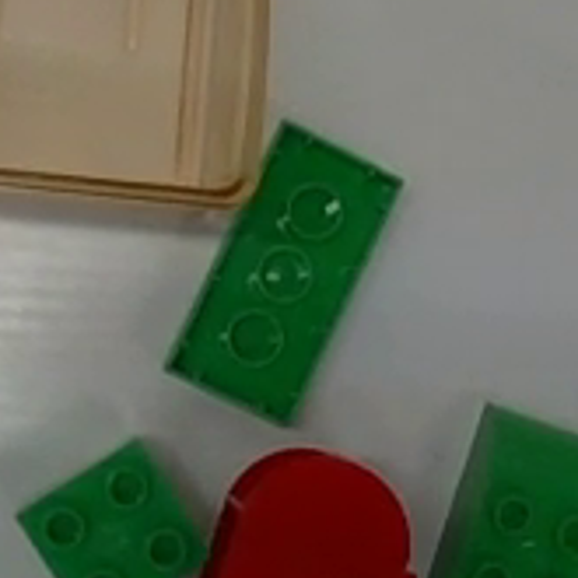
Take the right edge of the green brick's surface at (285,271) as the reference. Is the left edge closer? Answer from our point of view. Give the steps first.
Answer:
Normal (right, down, forward): [0.17, -0.03, -0.98]
Result: Yes.
